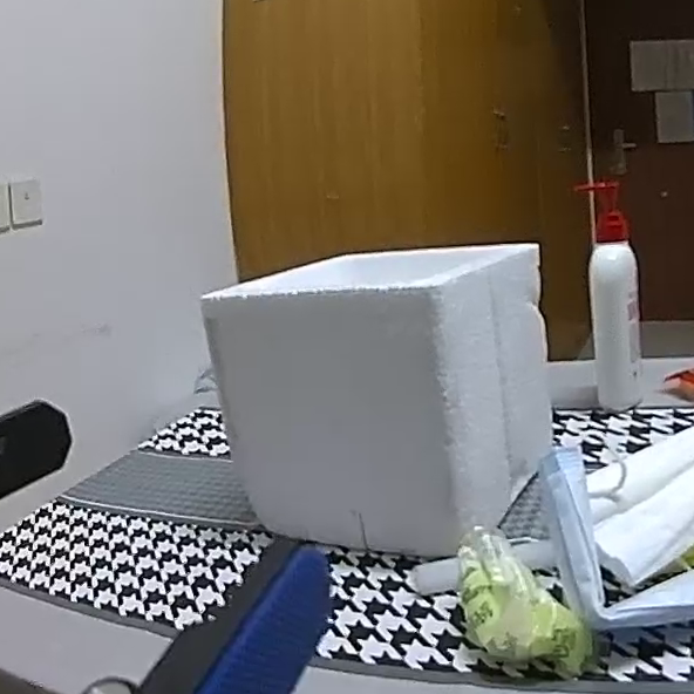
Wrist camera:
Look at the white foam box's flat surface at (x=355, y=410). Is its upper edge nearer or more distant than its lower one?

Nearer.

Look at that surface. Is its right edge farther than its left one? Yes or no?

No.

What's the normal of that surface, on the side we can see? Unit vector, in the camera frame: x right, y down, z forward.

(-0.51, 0.25, -0.82)

